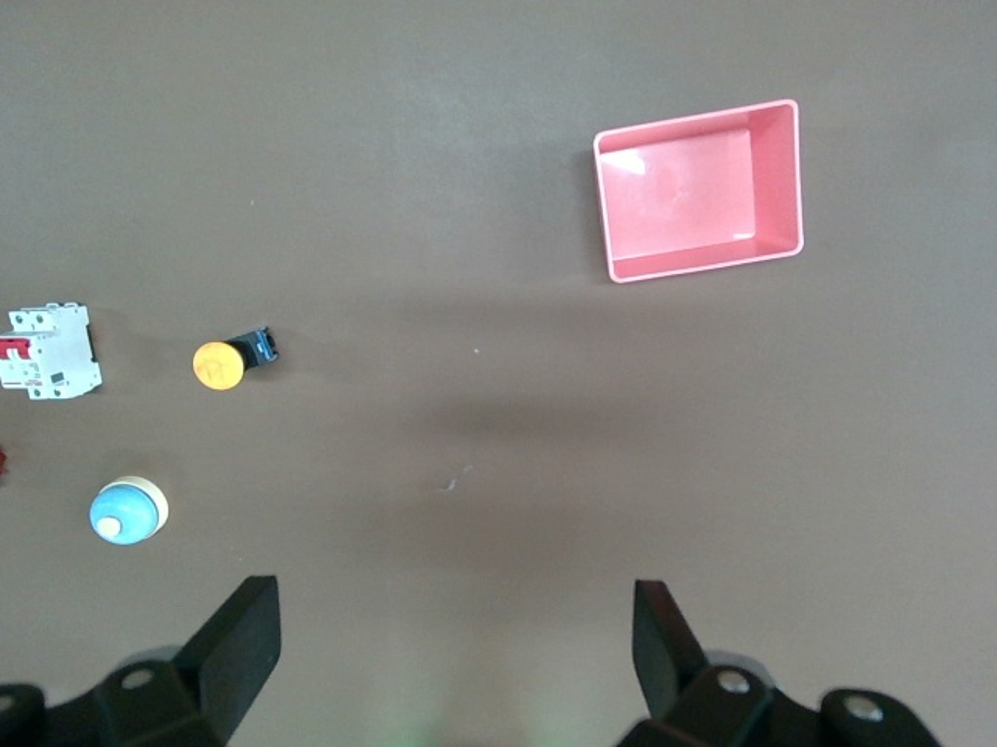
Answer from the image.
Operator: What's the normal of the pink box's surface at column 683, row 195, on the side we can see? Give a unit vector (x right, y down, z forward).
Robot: x=-0.02, y=0.27, z=-0.96
